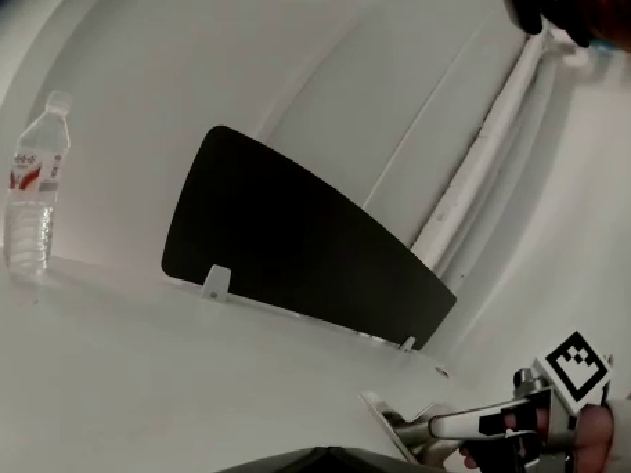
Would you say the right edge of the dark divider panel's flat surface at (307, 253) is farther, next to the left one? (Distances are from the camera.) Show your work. Normal (right, down, forward): x=0.38, y=0.16, z=-0.91
Result: Yes
